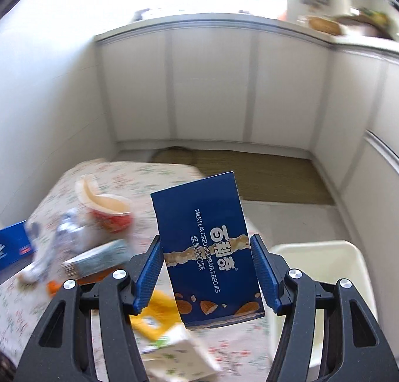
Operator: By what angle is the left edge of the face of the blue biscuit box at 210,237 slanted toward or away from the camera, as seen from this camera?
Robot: 6° away
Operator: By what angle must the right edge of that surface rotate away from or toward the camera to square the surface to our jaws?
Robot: Turn it 7° away from the camera
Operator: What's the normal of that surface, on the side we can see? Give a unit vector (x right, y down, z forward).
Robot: x=-0.16, y=-0.16, z=-0.97
